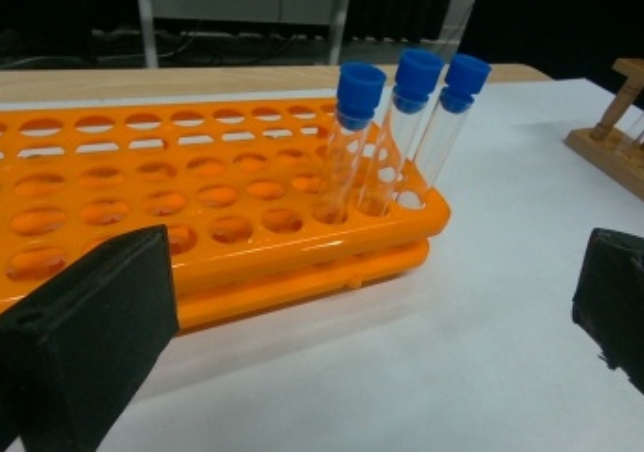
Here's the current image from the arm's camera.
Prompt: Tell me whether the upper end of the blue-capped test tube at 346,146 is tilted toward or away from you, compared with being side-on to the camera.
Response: Toward me

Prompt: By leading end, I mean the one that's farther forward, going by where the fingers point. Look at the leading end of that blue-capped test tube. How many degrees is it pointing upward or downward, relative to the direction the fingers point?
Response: Downward by 60°

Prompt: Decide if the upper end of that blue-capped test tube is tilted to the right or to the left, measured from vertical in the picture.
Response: To the right

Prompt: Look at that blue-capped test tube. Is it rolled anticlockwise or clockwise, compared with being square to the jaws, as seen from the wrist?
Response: Clockwise

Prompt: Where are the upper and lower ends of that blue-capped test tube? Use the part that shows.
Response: 366,63 and 328,223

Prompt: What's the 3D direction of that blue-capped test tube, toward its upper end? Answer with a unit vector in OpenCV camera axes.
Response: [0.15, -0.66, -0.74]

